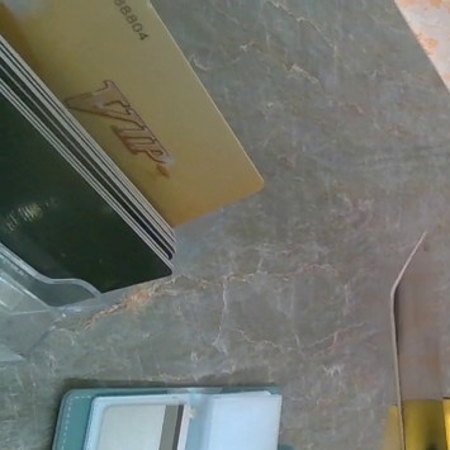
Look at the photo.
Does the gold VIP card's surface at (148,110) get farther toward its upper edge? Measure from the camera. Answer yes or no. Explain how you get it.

Normal (right, down, forward): (0.01, 0.54, -0.84)
Result: No

